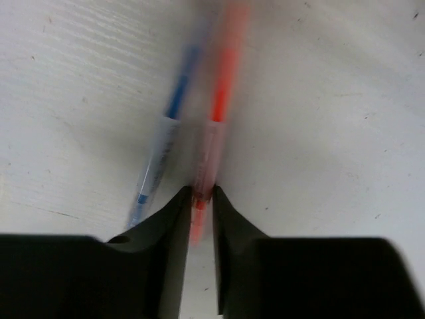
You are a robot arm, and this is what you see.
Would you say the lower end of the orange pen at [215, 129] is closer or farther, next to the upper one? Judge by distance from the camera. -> Farther
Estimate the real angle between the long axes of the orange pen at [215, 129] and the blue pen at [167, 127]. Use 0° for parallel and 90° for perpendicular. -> 12 deg
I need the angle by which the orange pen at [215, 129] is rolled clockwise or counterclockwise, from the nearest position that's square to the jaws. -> 10 deg clockwise
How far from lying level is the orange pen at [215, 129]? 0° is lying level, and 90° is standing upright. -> 0 deg
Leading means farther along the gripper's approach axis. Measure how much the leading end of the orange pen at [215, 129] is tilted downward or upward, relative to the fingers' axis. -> 75 deg upward
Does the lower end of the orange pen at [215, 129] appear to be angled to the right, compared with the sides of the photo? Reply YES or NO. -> NO
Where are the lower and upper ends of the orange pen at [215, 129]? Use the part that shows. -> [192, 243] and [241, 3]
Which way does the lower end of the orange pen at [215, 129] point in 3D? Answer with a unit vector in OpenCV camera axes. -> [-0.17, 0.80, 0.57]
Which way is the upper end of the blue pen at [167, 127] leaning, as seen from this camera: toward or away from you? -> Toward me
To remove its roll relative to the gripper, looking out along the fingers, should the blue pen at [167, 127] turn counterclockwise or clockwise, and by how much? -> Turn it 22 deg counterclockwise
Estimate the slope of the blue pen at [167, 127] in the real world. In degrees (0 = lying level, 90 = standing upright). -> 0 deg
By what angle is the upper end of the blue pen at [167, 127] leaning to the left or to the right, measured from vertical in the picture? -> 19 deg to the right
